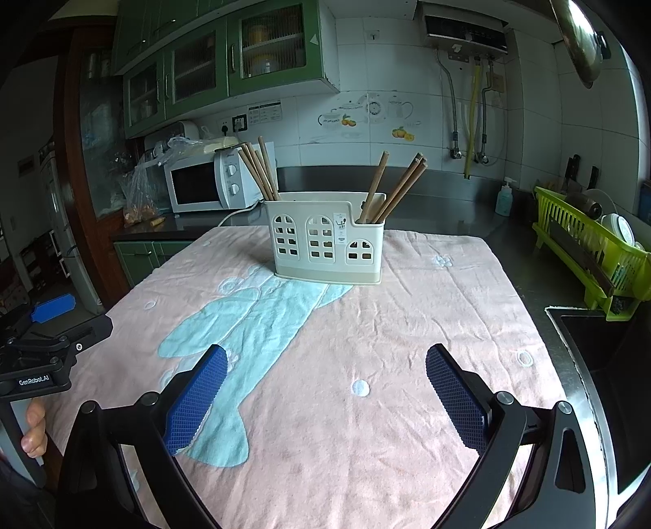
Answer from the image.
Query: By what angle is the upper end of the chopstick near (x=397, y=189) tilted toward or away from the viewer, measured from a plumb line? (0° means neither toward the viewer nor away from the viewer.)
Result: toward by 25 degrees
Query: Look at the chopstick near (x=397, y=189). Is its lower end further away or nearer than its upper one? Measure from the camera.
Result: further away
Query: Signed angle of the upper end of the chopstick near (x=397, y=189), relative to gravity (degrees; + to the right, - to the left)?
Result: 29
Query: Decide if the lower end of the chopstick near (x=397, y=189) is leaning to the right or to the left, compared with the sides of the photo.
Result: left
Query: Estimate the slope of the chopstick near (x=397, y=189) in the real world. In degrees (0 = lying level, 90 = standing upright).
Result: 54 degrees
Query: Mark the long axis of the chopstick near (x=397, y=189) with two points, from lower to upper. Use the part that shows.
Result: (x=372, y=224) and (x=421, y=154)
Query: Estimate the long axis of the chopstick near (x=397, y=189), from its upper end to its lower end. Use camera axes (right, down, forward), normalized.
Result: x=-0.29, y=0.49, z=0.82
